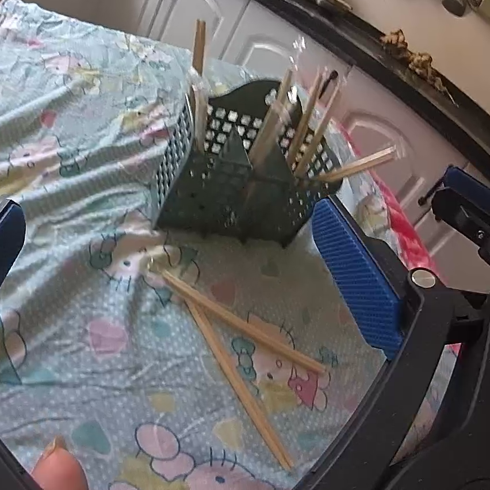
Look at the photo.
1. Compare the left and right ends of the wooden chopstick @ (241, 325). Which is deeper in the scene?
right
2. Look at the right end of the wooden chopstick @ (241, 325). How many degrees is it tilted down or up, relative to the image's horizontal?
down by 31 degrees
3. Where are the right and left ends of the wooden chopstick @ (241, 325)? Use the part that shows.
(325, 372) and (160, 272)
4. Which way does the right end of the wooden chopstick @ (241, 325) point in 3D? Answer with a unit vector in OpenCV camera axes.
[0.82, 0.56, 0.14]
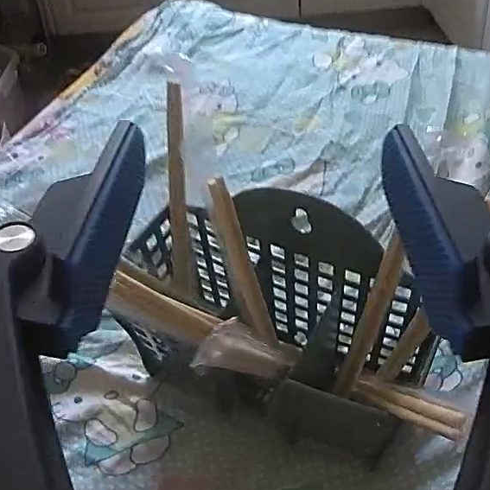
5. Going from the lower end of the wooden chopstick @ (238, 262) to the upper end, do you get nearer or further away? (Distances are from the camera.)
nearer
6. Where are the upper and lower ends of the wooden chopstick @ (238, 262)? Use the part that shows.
(214, 177) and (264, 346)
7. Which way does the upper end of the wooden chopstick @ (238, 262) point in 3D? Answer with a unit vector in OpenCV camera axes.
[-0.22, -0.82, -0.53]
